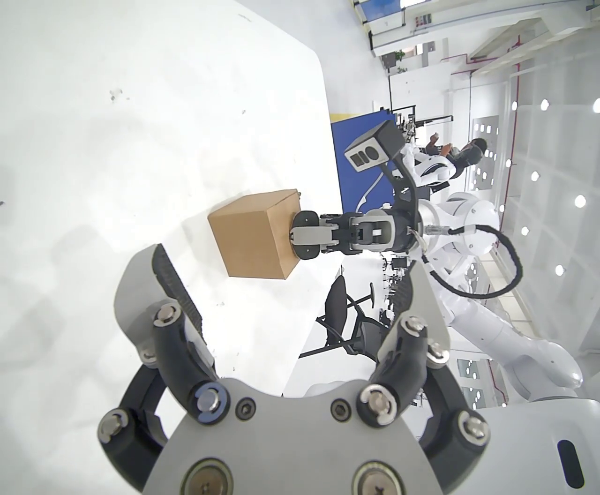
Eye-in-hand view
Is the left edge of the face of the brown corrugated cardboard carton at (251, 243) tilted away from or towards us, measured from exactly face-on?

away from us

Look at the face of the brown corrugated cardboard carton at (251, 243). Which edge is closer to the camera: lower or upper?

the upper edge

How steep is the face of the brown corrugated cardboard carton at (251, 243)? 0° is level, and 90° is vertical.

88°

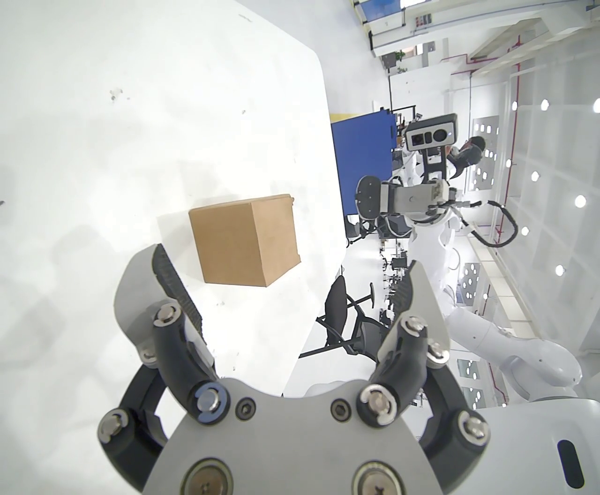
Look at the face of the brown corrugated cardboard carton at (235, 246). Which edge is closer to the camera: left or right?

the right edge

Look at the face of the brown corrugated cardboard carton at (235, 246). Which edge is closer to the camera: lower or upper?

the upper edge

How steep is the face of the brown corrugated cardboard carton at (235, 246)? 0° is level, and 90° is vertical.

85°

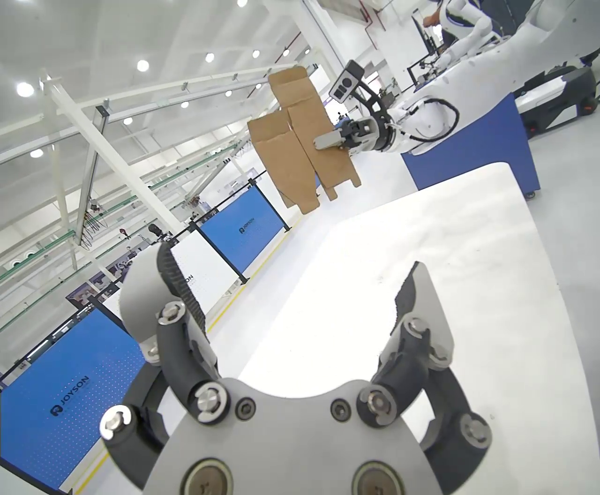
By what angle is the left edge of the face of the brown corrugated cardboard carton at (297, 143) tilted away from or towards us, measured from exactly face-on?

towards us by 20°

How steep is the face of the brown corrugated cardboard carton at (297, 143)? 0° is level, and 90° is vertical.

79°

